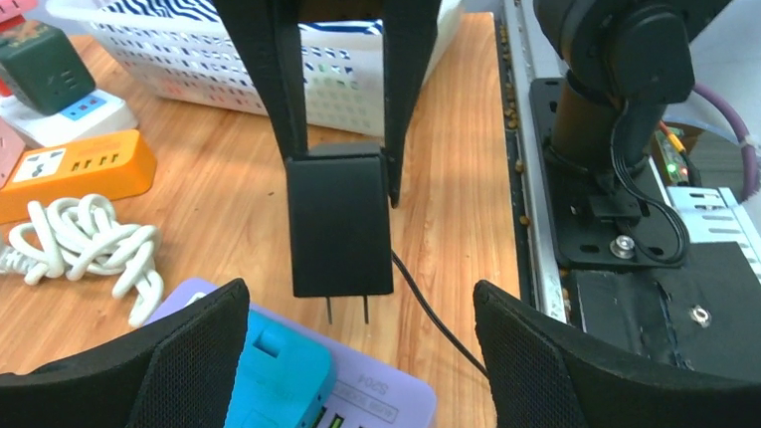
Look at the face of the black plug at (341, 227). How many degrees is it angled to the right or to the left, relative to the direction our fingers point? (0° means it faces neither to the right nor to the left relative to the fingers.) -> 2° left.
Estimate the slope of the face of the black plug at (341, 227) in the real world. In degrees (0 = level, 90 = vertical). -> 52°.
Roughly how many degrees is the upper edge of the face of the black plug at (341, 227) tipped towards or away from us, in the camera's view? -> 11° towards.
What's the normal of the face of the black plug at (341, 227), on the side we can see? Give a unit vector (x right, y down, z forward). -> [0.00, 0.17, -0.99]
